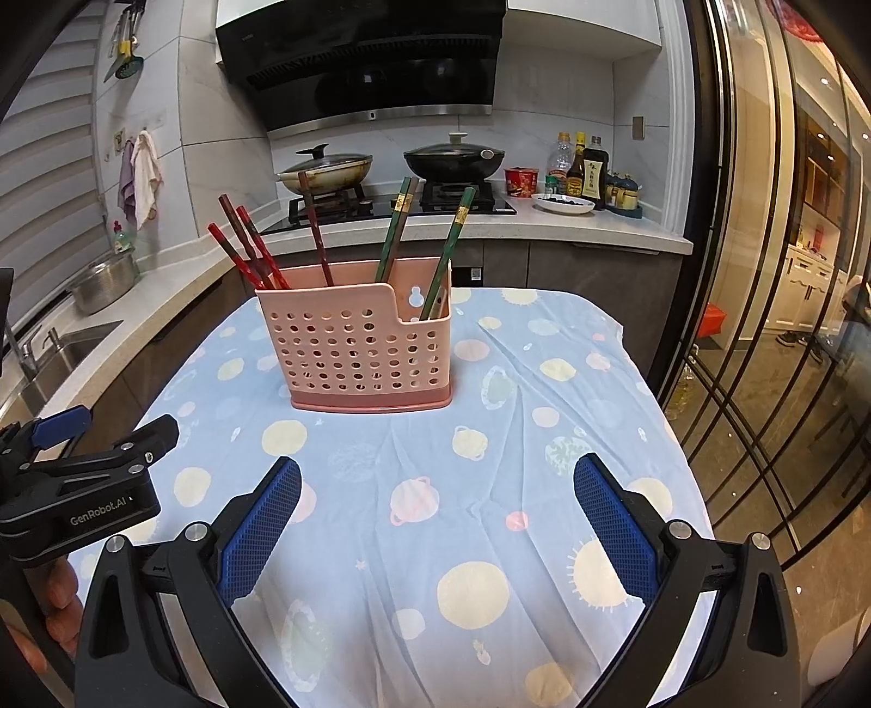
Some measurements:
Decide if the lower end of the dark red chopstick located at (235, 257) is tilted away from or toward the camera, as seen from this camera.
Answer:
away
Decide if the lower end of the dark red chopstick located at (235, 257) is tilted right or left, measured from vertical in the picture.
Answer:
right
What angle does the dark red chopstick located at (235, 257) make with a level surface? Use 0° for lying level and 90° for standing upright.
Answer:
67 degrees
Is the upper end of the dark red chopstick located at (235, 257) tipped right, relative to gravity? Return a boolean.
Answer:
false
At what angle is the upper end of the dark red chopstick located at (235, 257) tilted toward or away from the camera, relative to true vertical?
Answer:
away by 1 degree
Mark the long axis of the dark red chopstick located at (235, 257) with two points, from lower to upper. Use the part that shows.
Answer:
(262, 290) and (209, 224)
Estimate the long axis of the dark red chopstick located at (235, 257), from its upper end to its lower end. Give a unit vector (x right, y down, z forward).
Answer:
x=0.36, y=0.62, z=0.70
